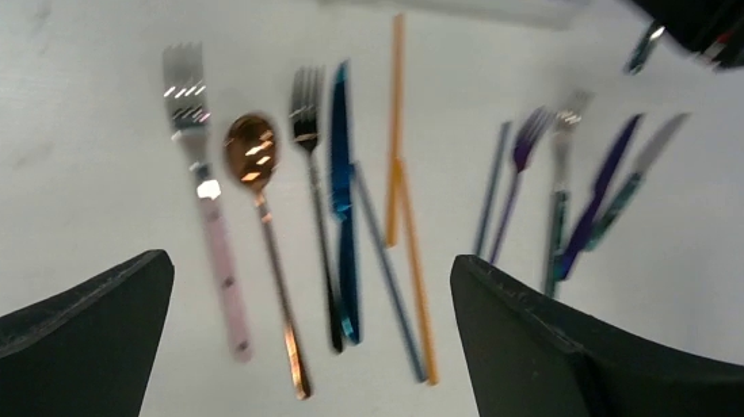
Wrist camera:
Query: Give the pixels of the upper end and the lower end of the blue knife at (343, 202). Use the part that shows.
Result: (336, 62) and (351, 343)
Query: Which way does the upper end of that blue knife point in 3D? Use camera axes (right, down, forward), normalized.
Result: x=-0.05, y=-1.00, z=-0.01
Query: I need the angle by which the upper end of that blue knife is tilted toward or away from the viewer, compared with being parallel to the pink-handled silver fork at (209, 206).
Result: Away by 4°
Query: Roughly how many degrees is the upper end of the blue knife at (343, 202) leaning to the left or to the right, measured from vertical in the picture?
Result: Left by 3°
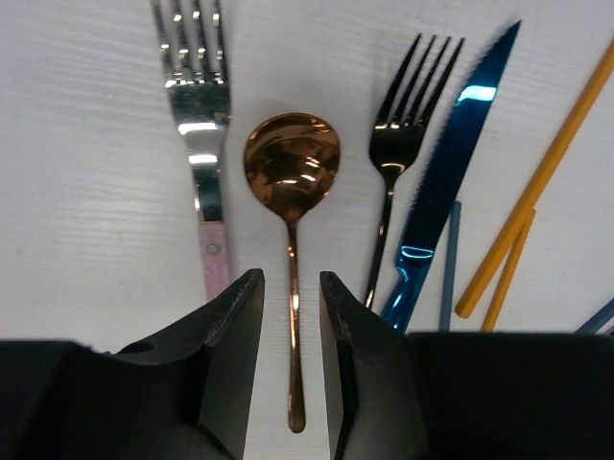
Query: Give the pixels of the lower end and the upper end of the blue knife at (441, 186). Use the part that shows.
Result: (389, 325) and (503, 18)
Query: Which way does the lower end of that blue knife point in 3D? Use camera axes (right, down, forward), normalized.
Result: x=-0.20, y=0.89, z=0.41
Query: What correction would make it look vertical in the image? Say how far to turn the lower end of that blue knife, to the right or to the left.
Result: Turn it right by 20°
